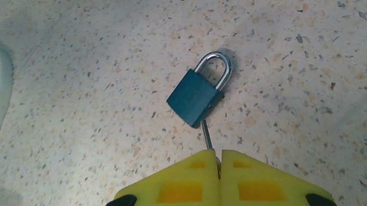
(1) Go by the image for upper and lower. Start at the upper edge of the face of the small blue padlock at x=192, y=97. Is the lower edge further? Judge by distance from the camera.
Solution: nope
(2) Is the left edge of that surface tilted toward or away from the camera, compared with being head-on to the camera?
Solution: away
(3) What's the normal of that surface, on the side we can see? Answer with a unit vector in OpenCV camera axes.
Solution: [-0.53, -0.15, -0.83]
